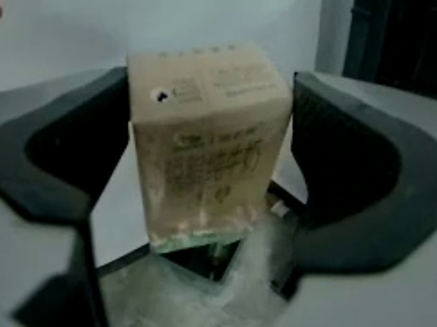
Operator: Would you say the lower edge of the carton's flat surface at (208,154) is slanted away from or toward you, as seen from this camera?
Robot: away
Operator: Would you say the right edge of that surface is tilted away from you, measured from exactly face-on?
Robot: yep
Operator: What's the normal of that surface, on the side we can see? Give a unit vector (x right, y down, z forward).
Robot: [0.27, 0.79, -0.55]
